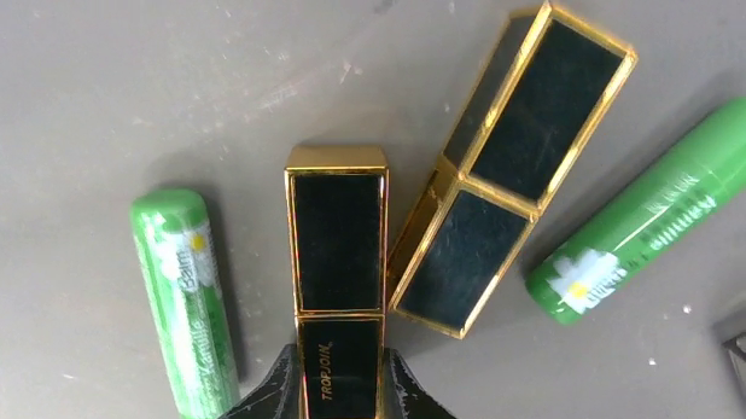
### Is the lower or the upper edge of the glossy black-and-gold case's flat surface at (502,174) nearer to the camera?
Upper

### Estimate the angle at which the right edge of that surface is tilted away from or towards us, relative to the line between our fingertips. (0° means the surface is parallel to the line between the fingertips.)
1° away

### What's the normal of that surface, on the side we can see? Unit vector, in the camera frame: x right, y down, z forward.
(0.05, 0.30, -0.95)

